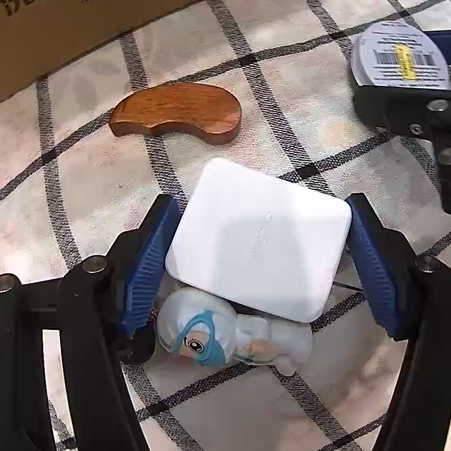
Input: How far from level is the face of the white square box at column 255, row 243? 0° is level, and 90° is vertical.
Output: 2°.
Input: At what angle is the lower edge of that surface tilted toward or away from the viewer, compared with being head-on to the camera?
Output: 2° toward.
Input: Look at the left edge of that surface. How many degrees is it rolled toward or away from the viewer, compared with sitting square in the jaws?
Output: 2° toward.
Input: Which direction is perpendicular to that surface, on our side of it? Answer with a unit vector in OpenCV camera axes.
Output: x=-0.05, y=-0.09, z=-1.00
